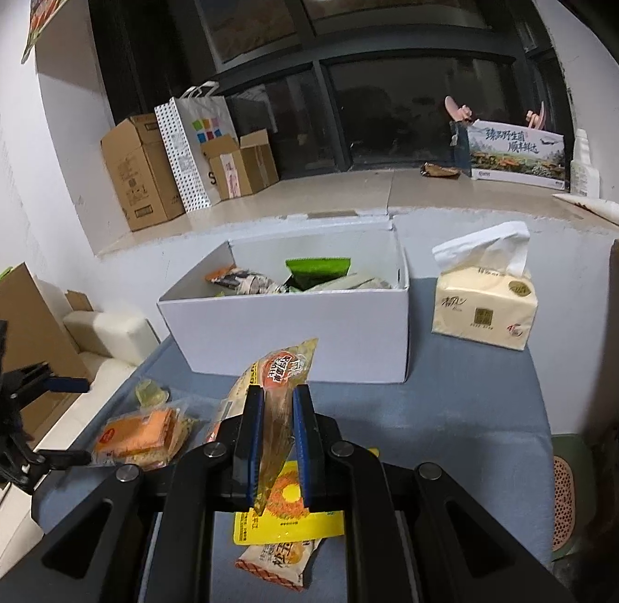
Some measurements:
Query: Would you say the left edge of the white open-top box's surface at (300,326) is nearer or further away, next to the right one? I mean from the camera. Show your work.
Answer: Normal (right, down, forward): (-0.21, 0.55, -0.81)
Result: Further away.
